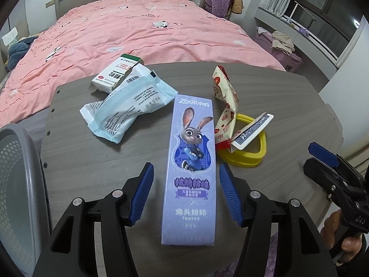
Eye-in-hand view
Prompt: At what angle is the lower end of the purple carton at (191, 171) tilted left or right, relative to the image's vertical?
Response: Left by 3 degrees.

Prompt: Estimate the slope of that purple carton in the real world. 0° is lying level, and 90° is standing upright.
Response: 0 degrees.

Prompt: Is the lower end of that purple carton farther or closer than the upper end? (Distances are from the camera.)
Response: Closer.

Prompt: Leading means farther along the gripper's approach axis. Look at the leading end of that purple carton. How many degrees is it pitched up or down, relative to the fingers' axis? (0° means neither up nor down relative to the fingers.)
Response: Up by 44 degrees.

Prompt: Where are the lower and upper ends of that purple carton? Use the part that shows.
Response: (186, 246) and (194, 95)

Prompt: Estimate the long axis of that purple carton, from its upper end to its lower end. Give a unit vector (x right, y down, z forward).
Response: [-0.06, 0.88, -0.48]

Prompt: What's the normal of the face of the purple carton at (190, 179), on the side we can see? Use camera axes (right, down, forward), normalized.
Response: [0.12, -0.47, -0.87]

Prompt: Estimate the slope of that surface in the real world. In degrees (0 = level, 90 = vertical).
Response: 3 degrees.

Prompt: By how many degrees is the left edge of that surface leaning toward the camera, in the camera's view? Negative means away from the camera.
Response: 9

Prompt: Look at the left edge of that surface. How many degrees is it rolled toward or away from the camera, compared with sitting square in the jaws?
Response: Toward the camera by 7 degrees.

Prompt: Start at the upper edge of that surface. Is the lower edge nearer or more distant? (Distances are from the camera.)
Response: Nearer.

